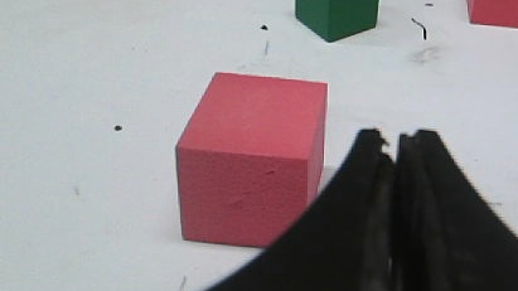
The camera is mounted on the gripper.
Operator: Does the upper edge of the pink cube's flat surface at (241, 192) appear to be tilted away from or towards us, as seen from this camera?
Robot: Towards us.
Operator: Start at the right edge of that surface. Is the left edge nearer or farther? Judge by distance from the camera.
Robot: Farther.
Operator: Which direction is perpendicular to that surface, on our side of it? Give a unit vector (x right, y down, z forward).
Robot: x=-0.23, y=0.62, z=-0.75
